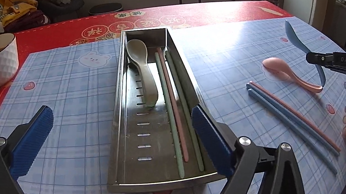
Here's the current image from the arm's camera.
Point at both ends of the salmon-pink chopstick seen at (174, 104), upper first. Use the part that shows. (158, 47) and (186, 161)
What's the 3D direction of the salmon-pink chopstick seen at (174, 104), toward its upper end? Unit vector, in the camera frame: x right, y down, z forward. x=-0.20, y=-0.72, z=0.66
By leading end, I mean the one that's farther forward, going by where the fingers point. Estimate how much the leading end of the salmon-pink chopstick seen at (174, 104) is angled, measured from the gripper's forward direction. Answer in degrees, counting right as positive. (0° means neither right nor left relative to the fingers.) 2
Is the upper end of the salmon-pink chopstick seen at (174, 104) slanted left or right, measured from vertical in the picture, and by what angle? Left by 14 deg
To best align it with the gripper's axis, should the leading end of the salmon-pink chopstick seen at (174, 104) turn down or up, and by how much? Turn it down by 18 deg
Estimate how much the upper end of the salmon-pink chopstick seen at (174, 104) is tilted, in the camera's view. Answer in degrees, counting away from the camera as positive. 45
